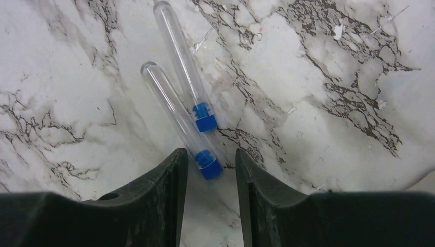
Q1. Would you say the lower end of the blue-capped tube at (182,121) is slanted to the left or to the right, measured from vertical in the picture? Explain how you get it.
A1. Ends: lower (217,176); upper (145,63)
Result: To the right

